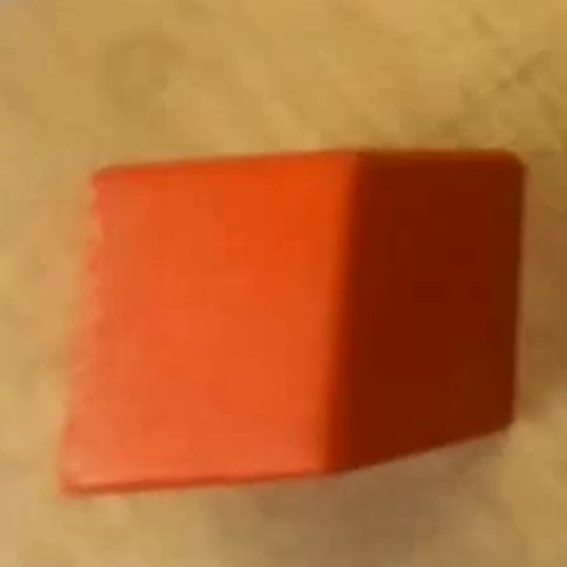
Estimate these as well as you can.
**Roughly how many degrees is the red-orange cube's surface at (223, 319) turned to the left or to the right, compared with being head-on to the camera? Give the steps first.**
Normal (right, down, forward): [-0.56, 0.01, -0.83]
Result: to the left by 35°

